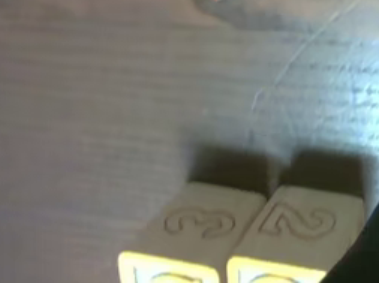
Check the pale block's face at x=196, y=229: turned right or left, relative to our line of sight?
left

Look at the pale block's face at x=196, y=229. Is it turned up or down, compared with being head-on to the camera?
up

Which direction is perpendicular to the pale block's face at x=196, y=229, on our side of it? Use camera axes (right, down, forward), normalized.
x=-0.14, y=-0.83, z=-0.54

